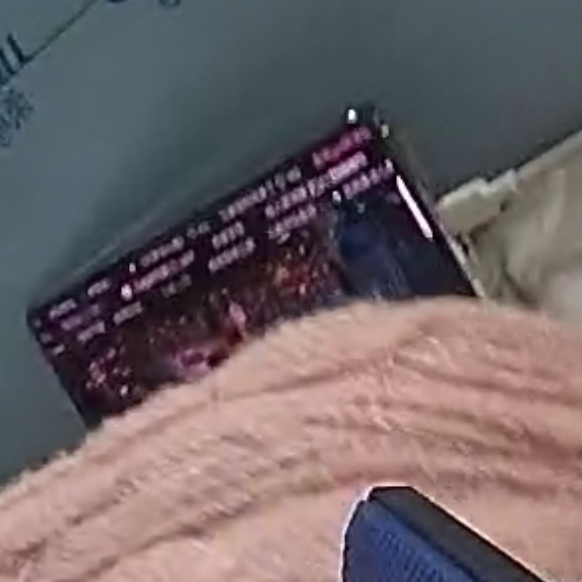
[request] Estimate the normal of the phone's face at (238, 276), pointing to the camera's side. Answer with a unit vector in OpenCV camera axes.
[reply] x=-0.53, y=0.33, z=-0.78
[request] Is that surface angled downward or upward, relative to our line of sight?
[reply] Down
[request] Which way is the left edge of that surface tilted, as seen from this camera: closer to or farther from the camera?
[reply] Farther
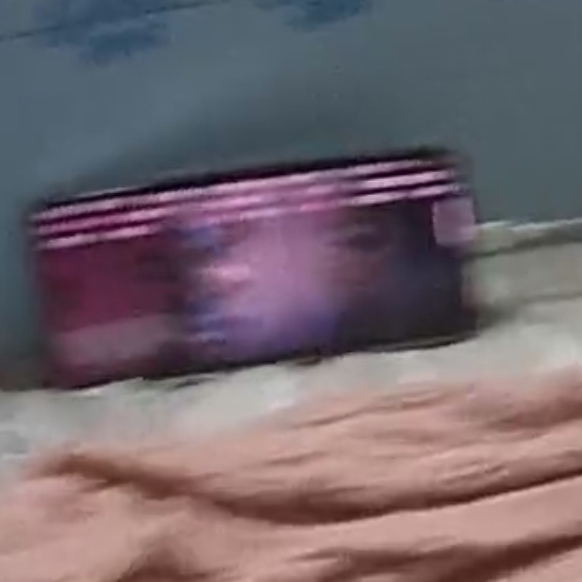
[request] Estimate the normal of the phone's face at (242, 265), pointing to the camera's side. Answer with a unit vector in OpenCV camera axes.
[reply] x=0.04, y=-0.10, z=-0.99
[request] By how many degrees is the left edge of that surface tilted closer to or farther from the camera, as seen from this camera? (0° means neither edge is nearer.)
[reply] 0°
